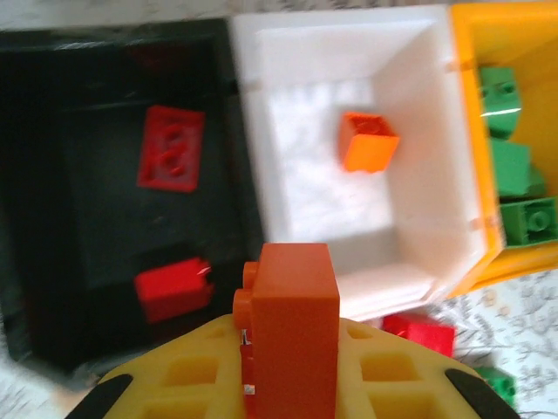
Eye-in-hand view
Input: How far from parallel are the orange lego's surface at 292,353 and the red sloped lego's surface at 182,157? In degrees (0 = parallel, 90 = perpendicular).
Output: 15 degrees
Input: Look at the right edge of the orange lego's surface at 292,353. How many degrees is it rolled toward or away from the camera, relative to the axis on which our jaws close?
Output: 0 degrees
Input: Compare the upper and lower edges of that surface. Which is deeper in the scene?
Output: the lower edge
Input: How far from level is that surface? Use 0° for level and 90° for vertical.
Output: 18 degrees
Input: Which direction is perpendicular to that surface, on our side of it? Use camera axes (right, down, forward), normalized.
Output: [-0.01, 0.23, -0.97]
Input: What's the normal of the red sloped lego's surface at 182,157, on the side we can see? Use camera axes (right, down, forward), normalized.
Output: [0.18, 0.05, -0.98]
